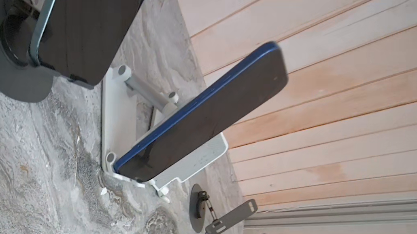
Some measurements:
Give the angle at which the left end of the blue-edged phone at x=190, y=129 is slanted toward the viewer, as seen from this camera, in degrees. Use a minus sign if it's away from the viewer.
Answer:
-8
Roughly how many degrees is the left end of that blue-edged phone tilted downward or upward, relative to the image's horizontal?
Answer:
down by 36 deg
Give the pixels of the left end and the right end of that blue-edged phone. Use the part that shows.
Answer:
x=121, y=179 and x=286, y=58
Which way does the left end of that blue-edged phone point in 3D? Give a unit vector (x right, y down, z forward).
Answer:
(-0.83, 0.55, 0.08)
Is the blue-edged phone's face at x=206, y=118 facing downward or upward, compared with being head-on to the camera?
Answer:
down
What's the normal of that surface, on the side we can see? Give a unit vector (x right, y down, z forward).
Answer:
(0.47, 0.76, -0.46)
